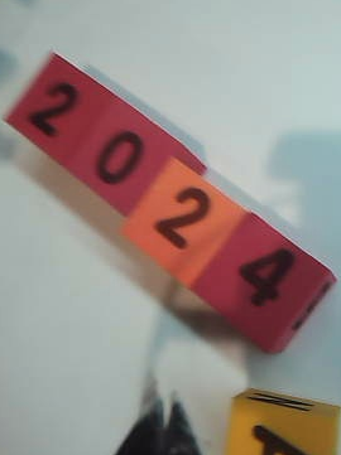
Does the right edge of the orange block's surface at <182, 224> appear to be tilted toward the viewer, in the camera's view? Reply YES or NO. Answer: YES
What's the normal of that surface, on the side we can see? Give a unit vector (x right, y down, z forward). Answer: [-0.33, -0.13, -0.94]
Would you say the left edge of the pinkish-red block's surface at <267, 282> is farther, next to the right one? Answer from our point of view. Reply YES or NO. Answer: YES
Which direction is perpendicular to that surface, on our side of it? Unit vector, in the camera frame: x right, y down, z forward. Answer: [-0.32, -0.13, -0.94]
